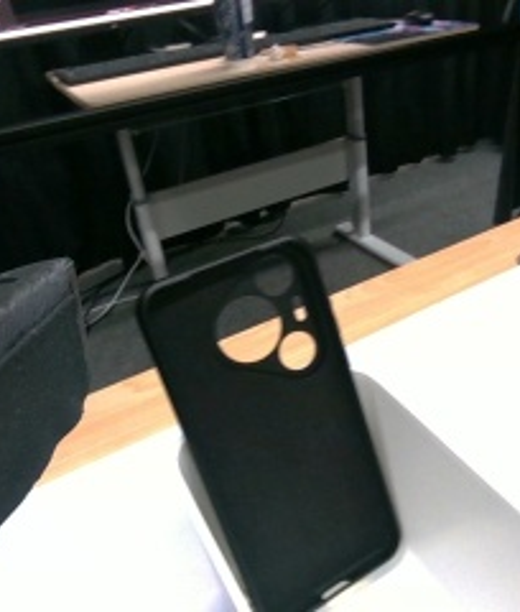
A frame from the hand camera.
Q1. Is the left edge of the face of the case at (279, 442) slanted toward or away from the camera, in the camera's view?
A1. toward the camera

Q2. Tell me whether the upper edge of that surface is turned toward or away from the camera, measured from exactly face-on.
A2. toward the camera

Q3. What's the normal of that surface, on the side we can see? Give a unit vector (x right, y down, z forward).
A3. x=0.33, y=0.08, z=-0.94

